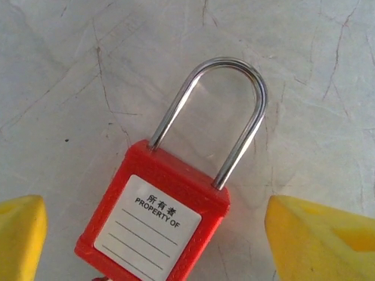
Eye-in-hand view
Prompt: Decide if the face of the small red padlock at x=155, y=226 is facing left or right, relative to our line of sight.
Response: Left.

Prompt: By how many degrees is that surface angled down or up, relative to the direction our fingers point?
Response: Up by 27°.

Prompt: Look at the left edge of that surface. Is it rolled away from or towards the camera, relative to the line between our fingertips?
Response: Away.

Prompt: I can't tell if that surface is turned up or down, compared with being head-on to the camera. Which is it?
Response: Down.

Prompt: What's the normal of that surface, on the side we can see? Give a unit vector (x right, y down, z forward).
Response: (-0.09, 0.12, -0.99)

